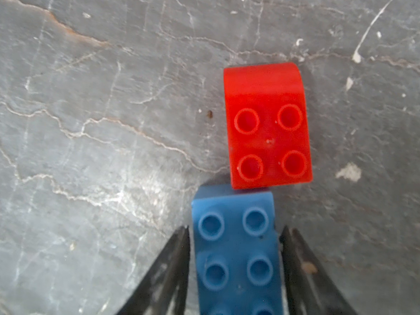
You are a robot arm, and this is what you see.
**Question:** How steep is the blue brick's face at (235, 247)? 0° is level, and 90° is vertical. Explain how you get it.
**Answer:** Normal (right, down, forward): x=-0.09, y=0.06, z=-0.99
Up: x=-0.12, y=0.15, z=-0.98
Result: 6°

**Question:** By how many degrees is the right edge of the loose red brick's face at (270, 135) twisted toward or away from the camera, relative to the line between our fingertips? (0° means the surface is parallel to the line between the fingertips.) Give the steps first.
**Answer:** Normal (right, down, forward): x=-0.09, y=0.18, z=-0.98
Line between the fingertips: x=0.99, y=0.02, z=-0.12
Result: away by 2°

